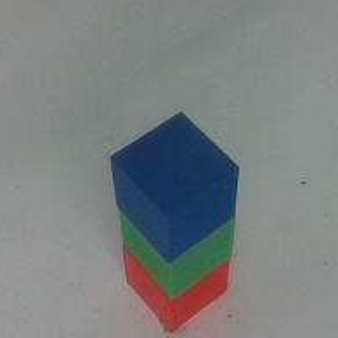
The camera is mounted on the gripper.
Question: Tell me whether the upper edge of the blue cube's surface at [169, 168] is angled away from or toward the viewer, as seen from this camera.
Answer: Away from the viewer.

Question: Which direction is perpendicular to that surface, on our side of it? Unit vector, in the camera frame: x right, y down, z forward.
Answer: (0.01, -0.49, -0.87)

